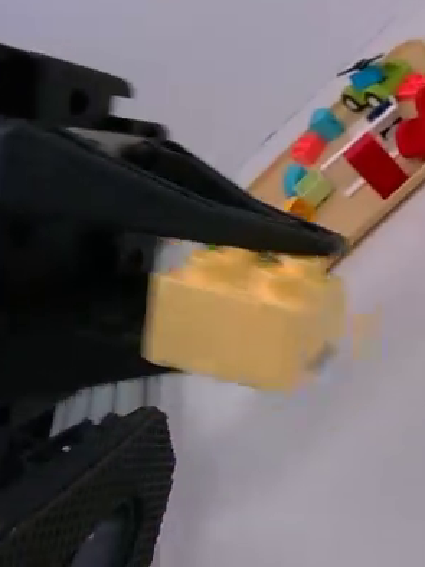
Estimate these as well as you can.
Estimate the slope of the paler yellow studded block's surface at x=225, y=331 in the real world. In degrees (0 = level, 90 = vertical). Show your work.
Normal (right, down, forward): x=-0.37, y=0.25, z=-0.89
Up: x=-0.74, y=-0.54, z=-0.41
Result: 60°
